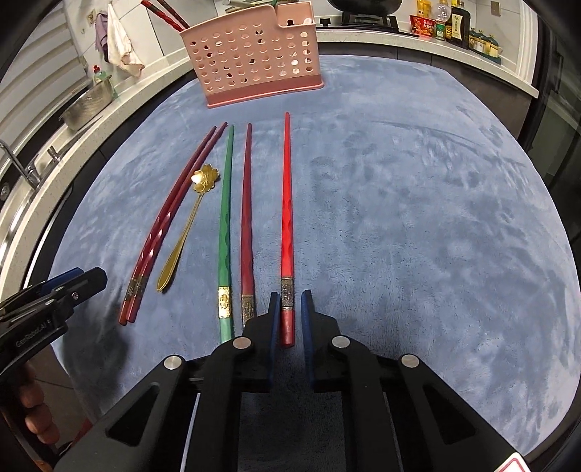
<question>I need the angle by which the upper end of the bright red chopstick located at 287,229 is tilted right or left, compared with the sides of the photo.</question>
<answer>0 deg</answer>
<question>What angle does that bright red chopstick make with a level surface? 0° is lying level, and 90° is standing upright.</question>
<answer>1 deg</answer>
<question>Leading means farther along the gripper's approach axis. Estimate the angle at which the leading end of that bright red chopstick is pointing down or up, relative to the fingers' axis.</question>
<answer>up by 44 deg</answer>
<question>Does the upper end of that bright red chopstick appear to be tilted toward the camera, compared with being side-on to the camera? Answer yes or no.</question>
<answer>no</answer>
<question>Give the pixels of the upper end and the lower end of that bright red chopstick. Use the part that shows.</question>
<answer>287,112 and 288,348</answer>
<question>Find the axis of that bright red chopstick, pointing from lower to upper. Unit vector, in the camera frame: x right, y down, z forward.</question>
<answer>[-0.01, -0.84, 0.55]</answer>
